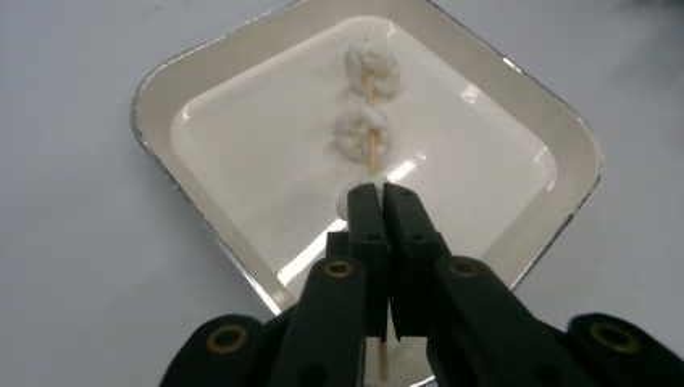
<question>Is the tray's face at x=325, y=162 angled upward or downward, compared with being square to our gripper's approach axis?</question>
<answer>up</answer>
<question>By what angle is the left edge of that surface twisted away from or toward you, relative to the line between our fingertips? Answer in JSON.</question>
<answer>{"direction": "toward", "degrees": 7}</answer>
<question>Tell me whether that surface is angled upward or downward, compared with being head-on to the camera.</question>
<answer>up</answer>
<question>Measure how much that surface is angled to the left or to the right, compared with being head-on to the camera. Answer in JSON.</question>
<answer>{"direction": "right", "degrees": 5}</answer>
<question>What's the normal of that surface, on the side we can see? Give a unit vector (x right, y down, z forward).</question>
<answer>[0.12, -0.43, -0.89]</answer>
